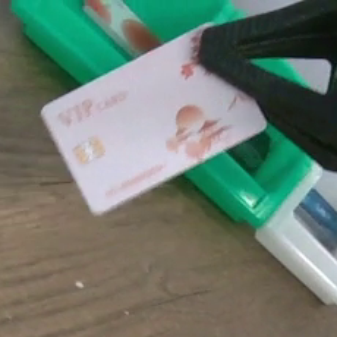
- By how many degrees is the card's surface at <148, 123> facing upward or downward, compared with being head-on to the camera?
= 21° up
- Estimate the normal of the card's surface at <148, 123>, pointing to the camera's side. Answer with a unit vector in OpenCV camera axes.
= x=-0.07, y=-0.30, z=-0.95
